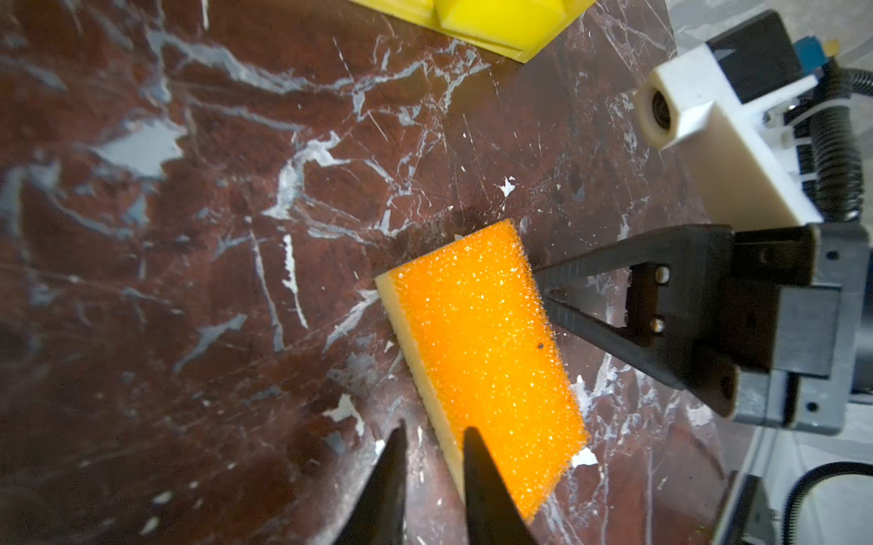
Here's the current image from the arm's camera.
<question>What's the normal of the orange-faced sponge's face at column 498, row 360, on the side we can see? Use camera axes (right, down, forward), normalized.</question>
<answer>(0.45, -0.17, -0.88)</answer>
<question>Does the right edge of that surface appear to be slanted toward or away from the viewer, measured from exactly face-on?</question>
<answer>Away</answer>
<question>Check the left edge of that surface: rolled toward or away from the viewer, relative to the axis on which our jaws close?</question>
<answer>Toward</answer>
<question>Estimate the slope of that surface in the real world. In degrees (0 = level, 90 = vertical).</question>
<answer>7 degrees</answer>
